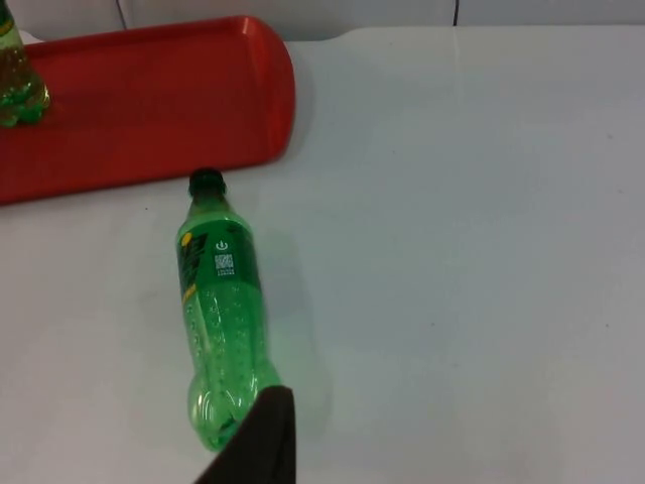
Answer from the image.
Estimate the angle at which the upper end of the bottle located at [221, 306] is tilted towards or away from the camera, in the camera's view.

34° away

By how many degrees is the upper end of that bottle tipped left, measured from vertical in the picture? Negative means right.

5

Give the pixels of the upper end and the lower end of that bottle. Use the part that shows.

[207, 168] and [234, 448]

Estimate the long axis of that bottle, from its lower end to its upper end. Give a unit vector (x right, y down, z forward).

[-0.18, -0.78, 0.60]

